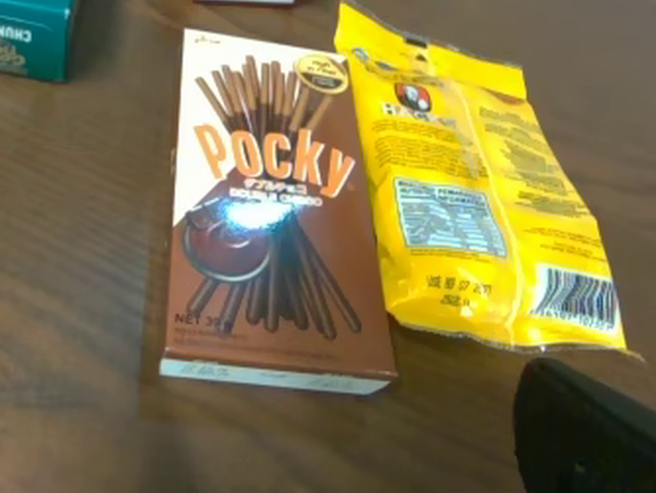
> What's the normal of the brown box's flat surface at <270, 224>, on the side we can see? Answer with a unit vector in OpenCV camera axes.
(0.35, -0.47, -0.81)
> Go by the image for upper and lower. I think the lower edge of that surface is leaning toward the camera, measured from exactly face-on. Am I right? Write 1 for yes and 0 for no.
1
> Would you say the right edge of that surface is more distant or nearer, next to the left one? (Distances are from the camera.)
More distant
